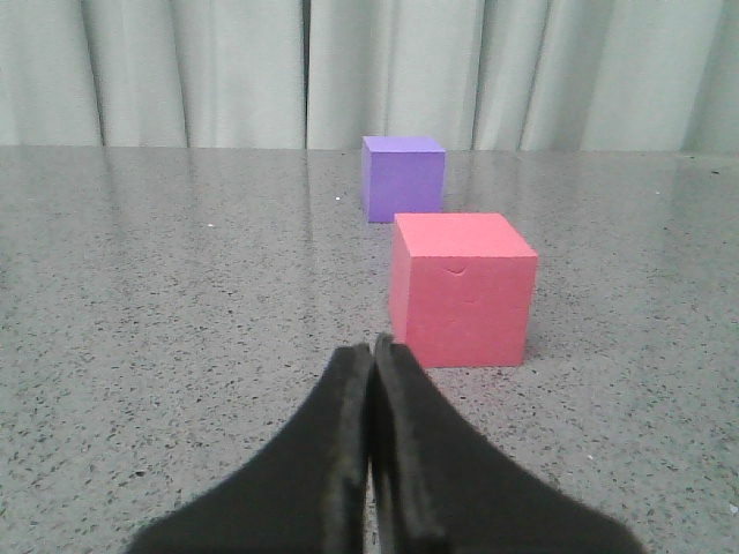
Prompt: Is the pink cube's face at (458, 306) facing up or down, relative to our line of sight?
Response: Down

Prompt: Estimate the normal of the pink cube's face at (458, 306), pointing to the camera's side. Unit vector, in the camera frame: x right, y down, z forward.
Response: x=0.06, y=0.45, z=-0.89

